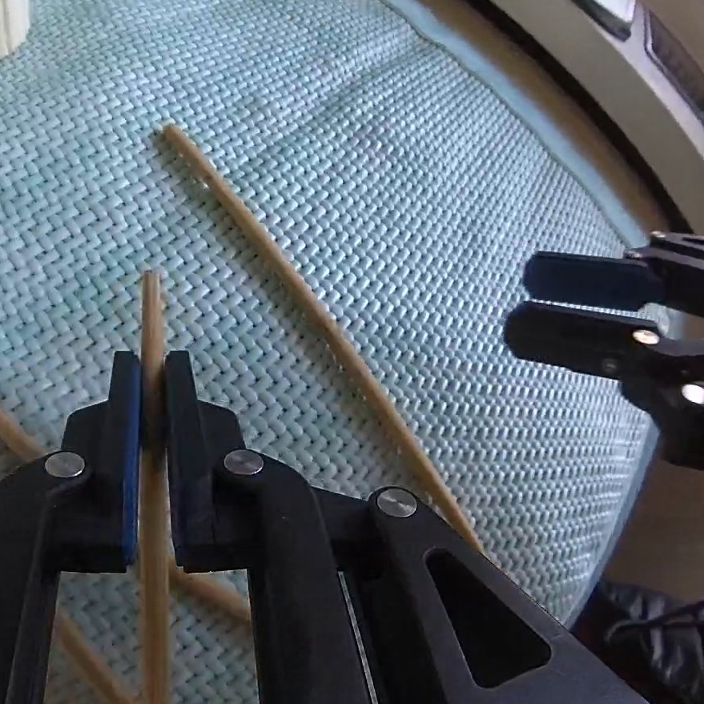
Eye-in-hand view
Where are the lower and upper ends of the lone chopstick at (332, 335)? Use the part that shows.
(478, 554) and (167, 123)

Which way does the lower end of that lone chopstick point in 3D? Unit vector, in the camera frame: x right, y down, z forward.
x=0.60, y=0.80, z=0.03

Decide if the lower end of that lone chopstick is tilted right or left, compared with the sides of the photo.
right

